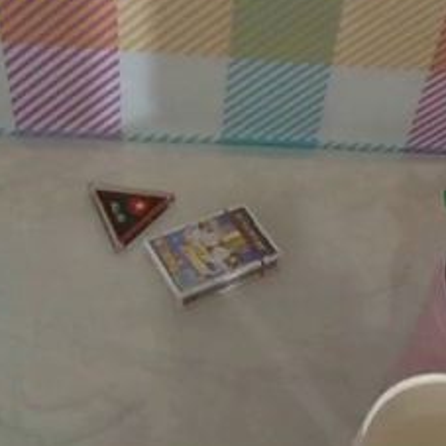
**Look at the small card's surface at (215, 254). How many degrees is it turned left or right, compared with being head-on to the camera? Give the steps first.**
Normal (right, down, forward): [0.06, -0.62, -0.78]
Result: Right by 3 degrees

